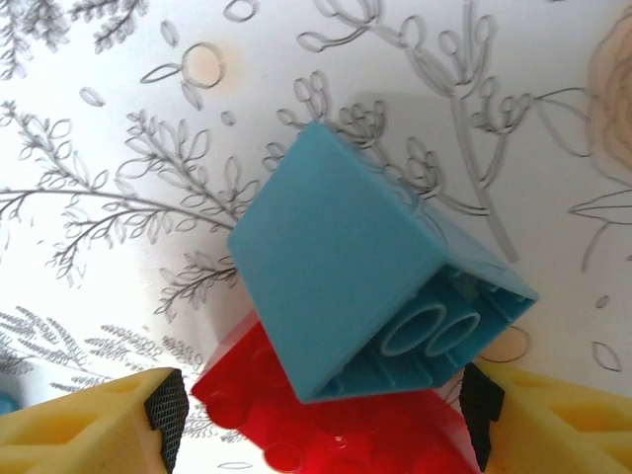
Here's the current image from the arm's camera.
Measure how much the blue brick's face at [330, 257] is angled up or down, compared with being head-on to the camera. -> up by 12 deg
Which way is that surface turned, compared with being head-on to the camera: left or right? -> left
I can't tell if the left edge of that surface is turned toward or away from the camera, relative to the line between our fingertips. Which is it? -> away from the camera
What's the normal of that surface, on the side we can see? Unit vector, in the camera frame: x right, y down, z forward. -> (-0.67, -0.20, -0.72)
